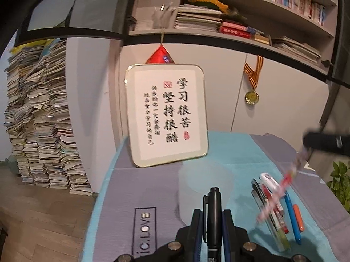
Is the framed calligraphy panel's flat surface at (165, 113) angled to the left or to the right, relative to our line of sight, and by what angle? 12 degrees to the right
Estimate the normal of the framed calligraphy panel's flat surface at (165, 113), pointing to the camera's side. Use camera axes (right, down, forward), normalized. (0.27, -0.02, -0.96)
